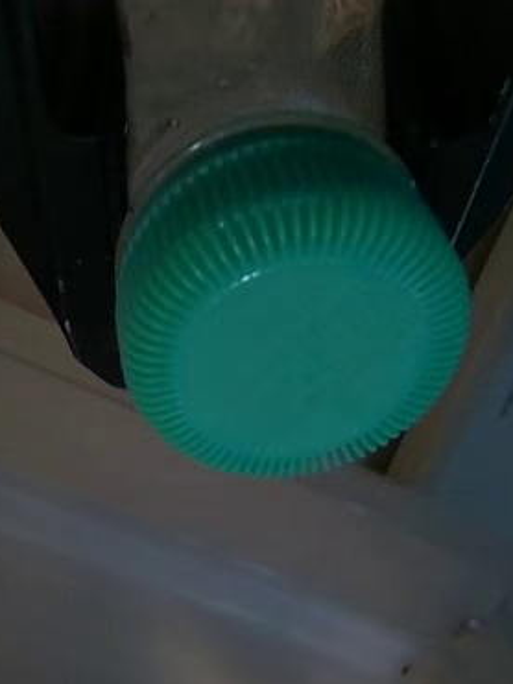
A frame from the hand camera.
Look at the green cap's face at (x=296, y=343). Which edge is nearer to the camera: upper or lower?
The upper edge.
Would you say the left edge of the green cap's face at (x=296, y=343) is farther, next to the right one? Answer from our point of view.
No.
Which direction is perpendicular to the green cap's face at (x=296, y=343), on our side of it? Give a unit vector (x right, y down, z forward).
x=0.18, y=0.53, z=-0.83
